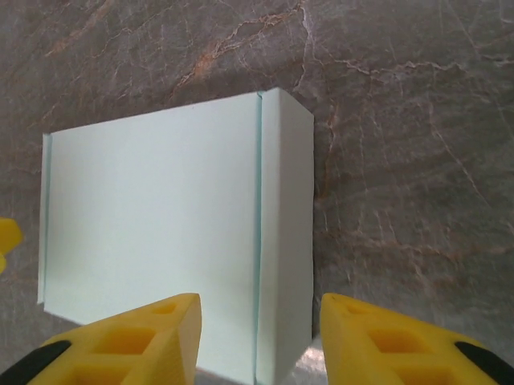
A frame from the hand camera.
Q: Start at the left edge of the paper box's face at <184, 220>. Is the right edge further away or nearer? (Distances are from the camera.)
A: nearer
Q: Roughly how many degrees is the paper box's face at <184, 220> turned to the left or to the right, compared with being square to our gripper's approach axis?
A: left by 33°
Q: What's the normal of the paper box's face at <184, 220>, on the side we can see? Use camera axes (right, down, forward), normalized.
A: (-0.51, -0.03, -0.86)
